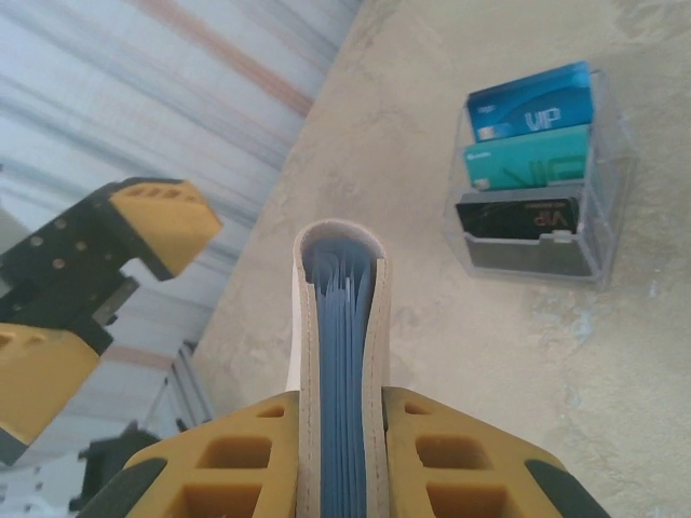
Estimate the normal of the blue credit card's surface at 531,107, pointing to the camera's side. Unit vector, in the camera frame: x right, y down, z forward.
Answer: [-0.75, 0.38, -0.55]
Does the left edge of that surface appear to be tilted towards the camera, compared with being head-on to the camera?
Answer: no
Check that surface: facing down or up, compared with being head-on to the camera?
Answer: down
